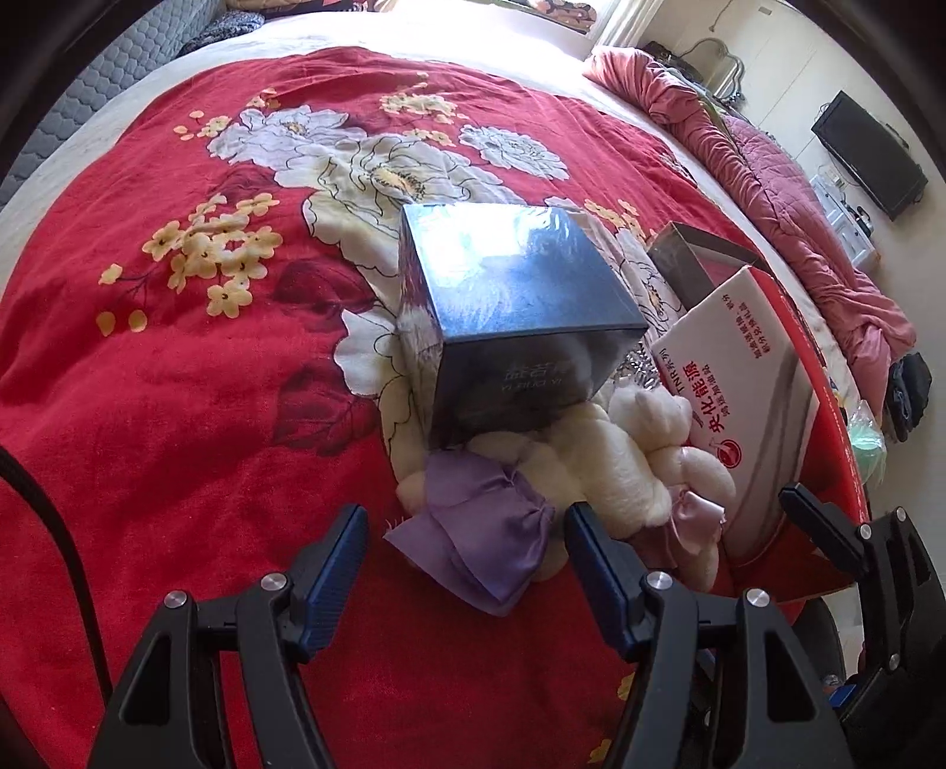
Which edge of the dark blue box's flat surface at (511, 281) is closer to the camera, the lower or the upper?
the lower edge
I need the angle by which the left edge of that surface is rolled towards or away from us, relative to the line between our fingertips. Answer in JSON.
{"direction": "towards", "degrees": 9}
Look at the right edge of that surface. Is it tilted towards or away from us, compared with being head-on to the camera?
away
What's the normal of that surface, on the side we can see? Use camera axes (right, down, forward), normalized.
(0.18, -0.51, -0.84)
